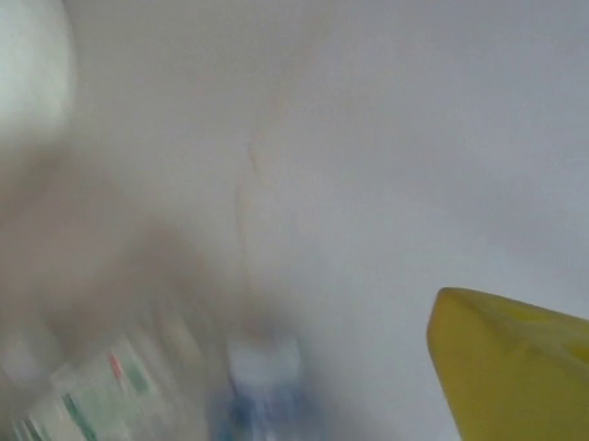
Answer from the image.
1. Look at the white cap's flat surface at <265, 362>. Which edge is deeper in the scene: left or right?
The left edge.
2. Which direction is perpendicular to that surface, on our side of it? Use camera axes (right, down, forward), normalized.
[-0.09, 0.05, -0.99]
